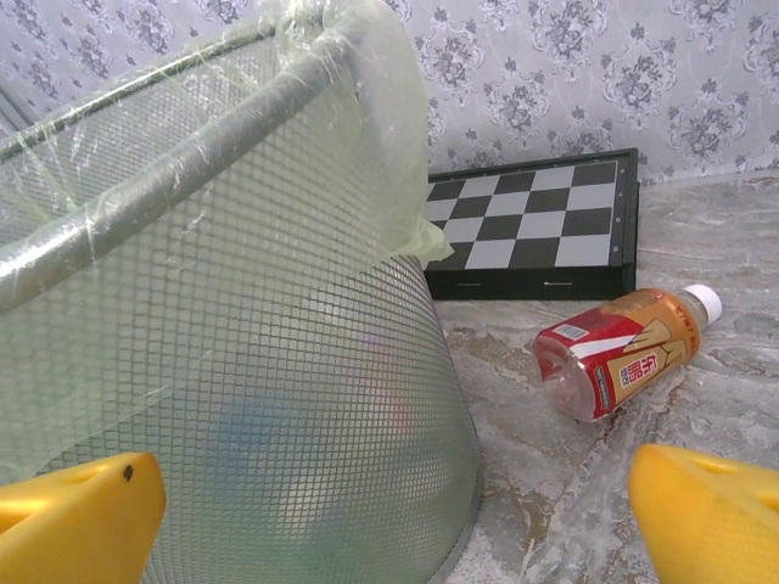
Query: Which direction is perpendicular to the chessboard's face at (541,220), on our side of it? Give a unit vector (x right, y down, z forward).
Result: x=-0.35, y=-0.71, z=-0.61
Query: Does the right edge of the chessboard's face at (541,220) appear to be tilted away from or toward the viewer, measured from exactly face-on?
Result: Toward the viewer.
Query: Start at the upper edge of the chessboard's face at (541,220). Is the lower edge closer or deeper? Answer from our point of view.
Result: Closer.
